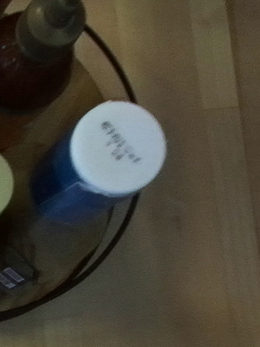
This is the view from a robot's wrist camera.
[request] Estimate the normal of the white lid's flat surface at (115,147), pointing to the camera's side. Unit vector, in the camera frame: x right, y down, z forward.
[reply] x=0.38, y=-0.30, z=-0.87
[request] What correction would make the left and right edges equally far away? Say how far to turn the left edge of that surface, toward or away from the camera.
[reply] Turn it away from the camera by 23 deg.
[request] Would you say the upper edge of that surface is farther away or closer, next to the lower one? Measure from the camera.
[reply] Farther away.
